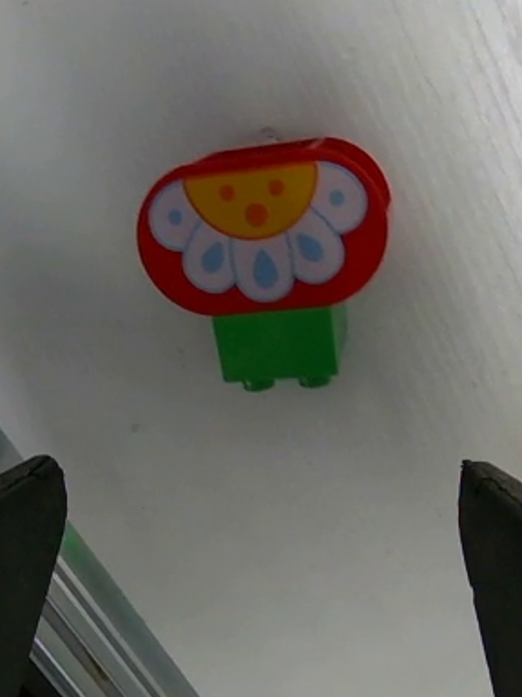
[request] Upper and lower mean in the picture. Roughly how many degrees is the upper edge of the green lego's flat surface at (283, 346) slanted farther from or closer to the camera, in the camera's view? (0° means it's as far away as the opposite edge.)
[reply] Closer to the camera by 21°
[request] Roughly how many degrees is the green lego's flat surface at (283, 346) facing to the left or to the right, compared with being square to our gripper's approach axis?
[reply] To the left by 9°
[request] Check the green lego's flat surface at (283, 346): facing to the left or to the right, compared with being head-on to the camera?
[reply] To the left
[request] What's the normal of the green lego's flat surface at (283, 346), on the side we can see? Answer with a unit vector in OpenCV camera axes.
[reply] x=-0.18, y=0.36, z=-0.91
